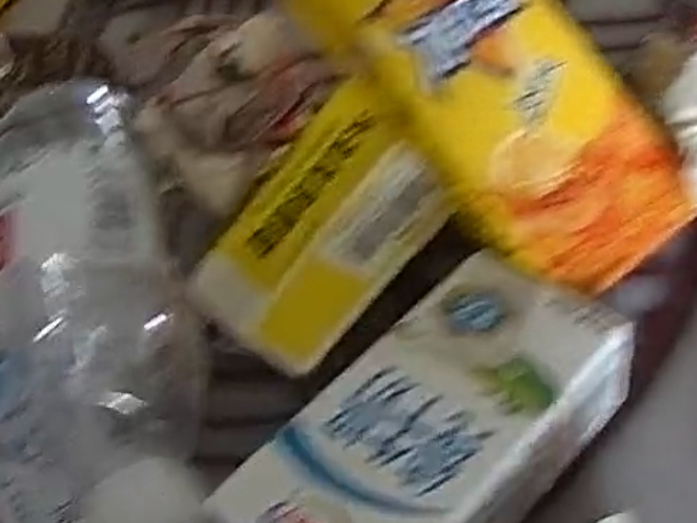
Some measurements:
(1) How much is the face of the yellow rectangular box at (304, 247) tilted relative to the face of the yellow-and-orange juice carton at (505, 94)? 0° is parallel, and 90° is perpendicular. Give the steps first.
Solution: Normal (right, down, forward): (-0.24, -0.52, -0.82)
Other normal: (0.11, -0.10, -0.99)
Result: 33°
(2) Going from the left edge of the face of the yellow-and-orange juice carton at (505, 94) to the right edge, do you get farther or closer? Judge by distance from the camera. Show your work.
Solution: Normal (right, down, forward): (0.11, -0.10, -0.99)
Result: farther
